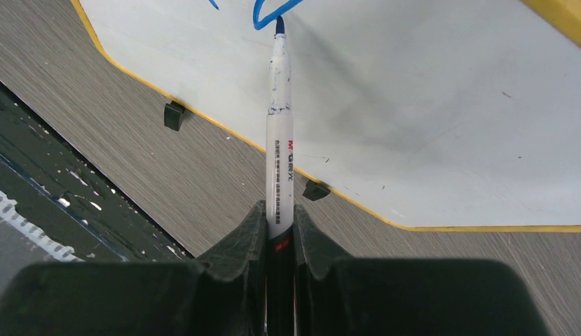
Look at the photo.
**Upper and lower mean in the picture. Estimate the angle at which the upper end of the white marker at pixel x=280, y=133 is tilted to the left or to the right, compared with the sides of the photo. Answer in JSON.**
{"direction": "none", "degrees": 0}

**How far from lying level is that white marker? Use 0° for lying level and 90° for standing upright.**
23 degrees.

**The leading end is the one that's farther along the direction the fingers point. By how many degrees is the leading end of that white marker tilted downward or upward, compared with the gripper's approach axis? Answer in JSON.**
{"direction": "up", "degrees": 41}

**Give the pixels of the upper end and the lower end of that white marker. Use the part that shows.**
x=280, y=17 and x=280, y=239

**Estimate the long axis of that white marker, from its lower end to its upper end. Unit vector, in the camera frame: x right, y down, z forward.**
[0.00, -1.00, 0.00]

